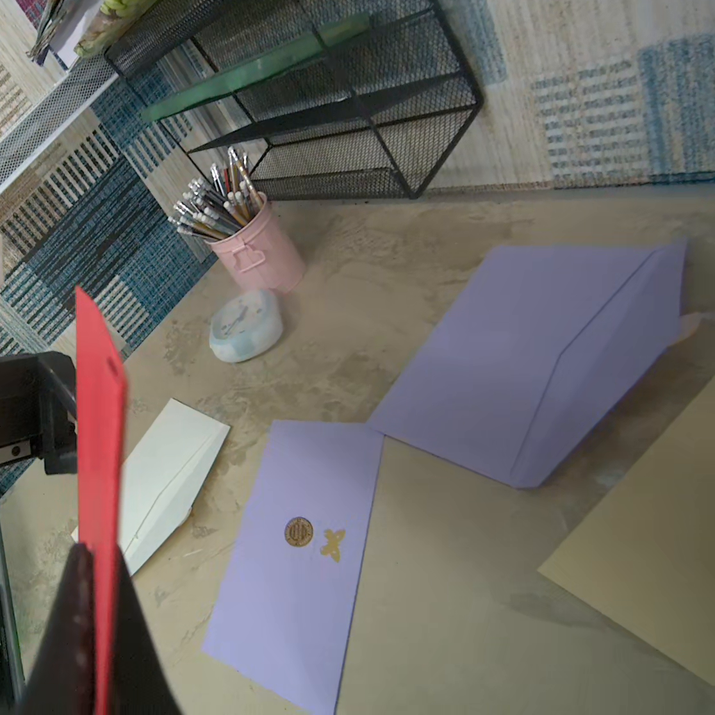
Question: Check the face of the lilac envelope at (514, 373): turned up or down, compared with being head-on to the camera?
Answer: Up.

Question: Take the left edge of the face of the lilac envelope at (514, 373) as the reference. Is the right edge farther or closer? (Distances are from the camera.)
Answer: Closer.

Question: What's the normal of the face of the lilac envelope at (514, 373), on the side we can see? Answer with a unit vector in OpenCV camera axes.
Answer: (-0.34, -0.64, -0.69)

